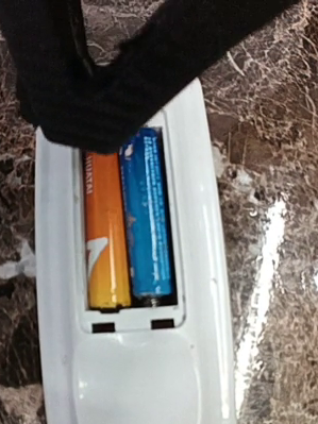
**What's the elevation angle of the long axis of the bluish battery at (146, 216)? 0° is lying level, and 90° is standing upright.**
2 degrees.

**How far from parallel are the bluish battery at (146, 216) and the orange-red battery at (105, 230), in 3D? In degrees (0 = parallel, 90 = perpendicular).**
2 degrees.

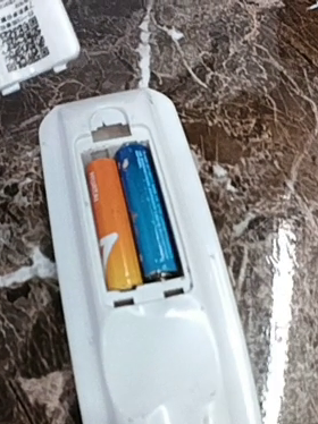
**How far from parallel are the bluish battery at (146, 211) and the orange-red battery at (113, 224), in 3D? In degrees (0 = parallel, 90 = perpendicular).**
2 degrees.

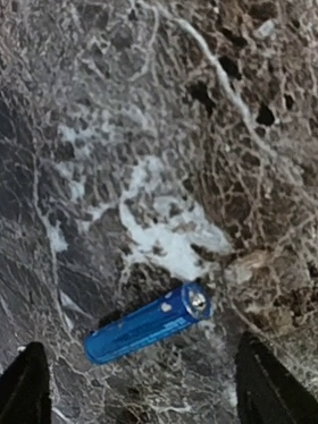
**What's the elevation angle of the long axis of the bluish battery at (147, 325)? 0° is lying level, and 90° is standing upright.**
1 degree.

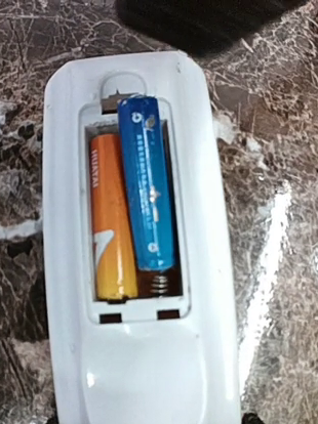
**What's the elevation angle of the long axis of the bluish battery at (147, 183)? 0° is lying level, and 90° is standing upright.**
8 degrees.

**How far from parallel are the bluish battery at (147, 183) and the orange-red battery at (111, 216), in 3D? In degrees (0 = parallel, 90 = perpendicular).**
7 degrees.

